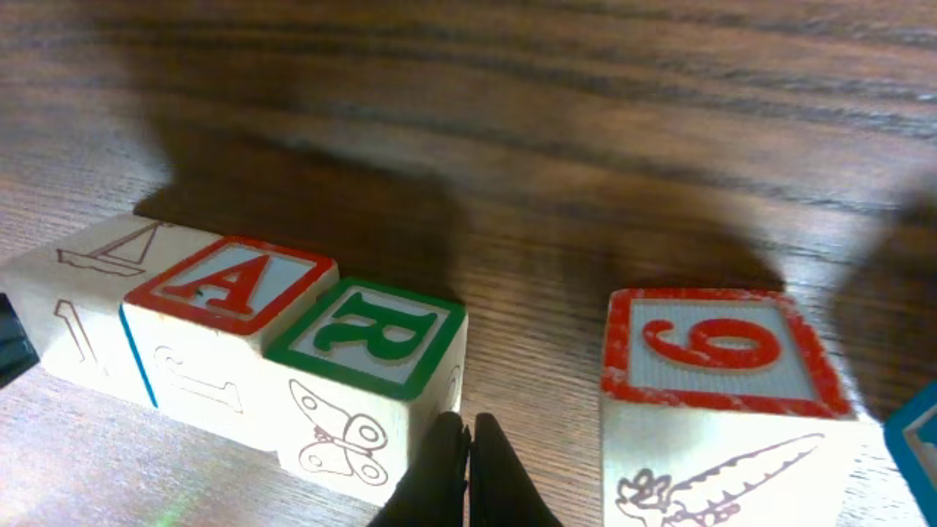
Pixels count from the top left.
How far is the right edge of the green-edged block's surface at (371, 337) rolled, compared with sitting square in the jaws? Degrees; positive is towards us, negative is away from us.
-5

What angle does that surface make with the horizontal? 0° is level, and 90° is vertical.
88 degrees

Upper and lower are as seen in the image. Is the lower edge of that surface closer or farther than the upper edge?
closer

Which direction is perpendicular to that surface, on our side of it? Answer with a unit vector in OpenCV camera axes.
x=0.09, y=-0.84, z=-0.54

